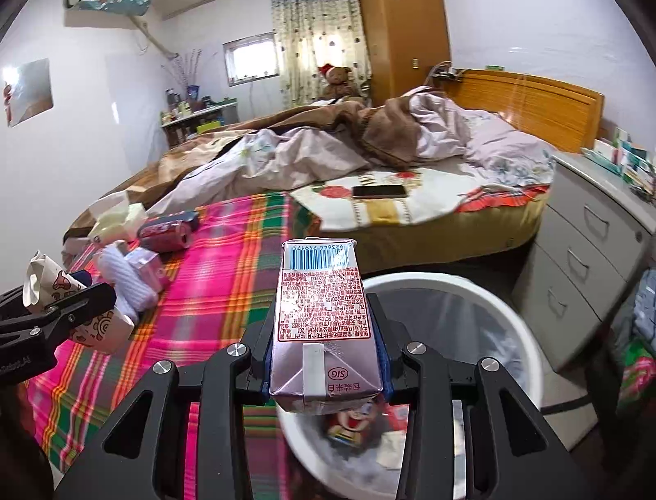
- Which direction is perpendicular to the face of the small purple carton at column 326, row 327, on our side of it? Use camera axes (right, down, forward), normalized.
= (0.03, -0.67, -0.74)
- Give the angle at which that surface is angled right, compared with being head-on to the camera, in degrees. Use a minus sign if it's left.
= 1
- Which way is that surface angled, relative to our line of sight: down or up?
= up
